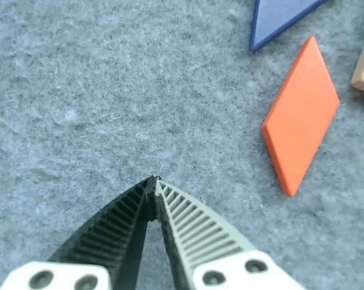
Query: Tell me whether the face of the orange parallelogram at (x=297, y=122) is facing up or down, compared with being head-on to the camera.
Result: up
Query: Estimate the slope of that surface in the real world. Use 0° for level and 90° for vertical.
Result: 0°
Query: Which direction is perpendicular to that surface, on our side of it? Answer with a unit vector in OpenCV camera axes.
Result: x=-0.01, y=-0.08, z=-1.00
